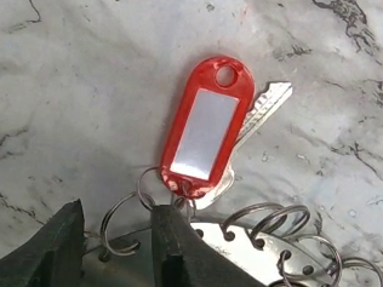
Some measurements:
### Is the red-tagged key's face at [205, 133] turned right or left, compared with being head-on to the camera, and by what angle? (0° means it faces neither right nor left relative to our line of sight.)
Right by 9 degrees

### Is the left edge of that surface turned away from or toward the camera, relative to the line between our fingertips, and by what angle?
0 degrees

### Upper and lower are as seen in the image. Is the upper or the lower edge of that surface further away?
Lower

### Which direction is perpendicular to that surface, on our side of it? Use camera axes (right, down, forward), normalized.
(0.13, 0.30, -0.94)

